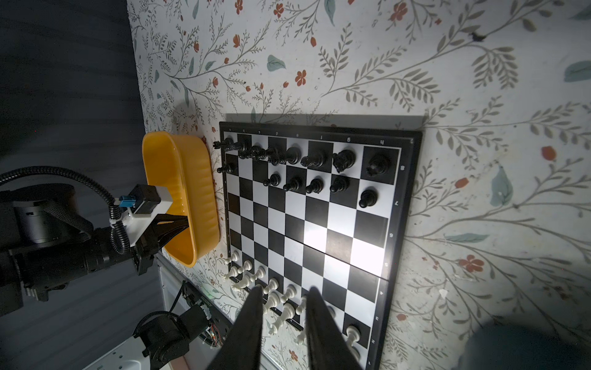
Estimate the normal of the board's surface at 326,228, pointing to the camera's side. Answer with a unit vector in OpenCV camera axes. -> (-0.57, 0.22, -0.79)
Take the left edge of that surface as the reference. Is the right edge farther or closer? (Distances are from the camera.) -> closer
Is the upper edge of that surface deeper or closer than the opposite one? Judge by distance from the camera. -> closer
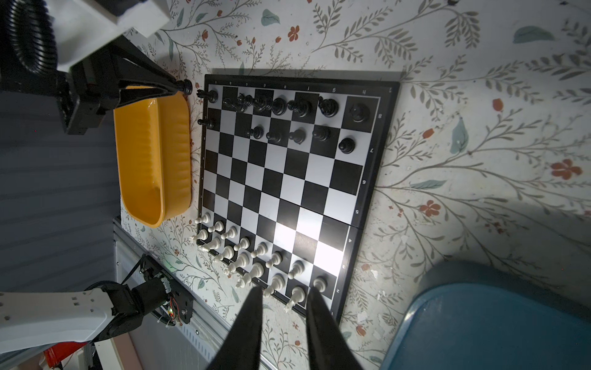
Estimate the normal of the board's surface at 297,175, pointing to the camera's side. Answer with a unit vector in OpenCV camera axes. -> (-0.49, 0.15, -0.86)
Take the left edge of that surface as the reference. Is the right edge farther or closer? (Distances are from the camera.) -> closer
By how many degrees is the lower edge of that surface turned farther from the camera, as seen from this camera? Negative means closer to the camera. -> 7
